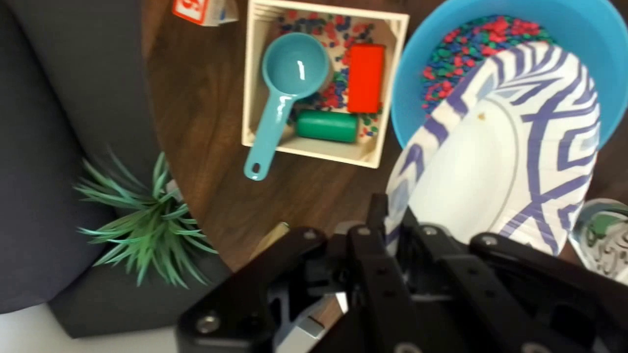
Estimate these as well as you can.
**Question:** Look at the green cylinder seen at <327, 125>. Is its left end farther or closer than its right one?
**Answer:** Farther

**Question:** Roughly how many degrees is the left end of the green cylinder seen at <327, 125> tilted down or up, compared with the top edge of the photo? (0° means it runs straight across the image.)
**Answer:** Up by 6 deg

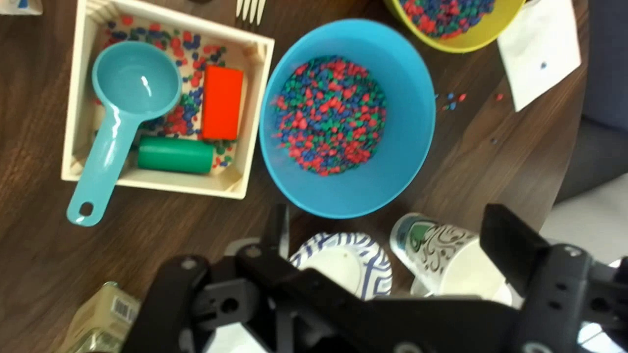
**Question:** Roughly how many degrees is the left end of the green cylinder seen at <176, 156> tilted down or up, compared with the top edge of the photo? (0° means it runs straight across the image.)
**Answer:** Up by 6 deg

